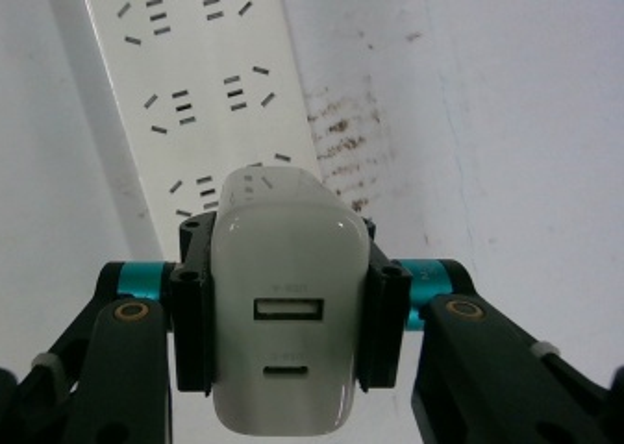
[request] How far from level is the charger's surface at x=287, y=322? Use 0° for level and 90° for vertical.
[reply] 5°.
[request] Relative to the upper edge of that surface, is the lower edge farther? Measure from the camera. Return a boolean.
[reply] True
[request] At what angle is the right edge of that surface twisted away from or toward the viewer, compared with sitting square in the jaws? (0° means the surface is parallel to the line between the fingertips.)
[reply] Toward by 1°.
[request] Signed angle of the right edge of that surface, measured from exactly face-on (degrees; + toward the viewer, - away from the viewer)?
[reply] -8
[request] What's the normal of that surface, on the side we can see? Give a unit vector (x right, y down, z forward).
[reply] x=0.18, y=0.27, z=-0.94
